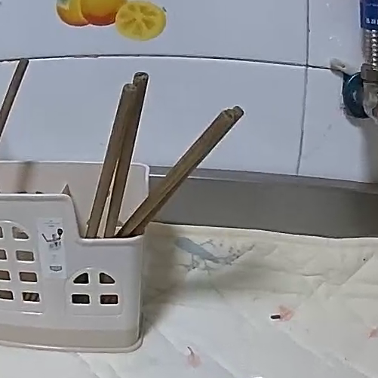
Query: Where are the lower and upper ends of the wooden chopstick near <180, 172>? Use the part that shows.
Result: <121, 239> and <238, 105>
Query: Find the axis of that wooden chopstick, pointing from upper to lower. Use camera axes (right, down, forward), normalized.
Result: (-0.55, 0.59, 0.59)
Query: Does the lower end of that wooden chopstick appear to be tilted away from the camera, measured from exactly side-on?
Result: Yep
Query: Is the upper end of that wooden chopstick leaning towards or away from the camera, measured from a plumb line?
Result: Towards
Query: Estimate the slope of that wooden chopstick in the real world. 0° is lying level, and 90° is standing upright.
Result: 52°
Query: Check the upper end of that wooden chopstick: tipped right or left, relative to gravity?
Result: Right
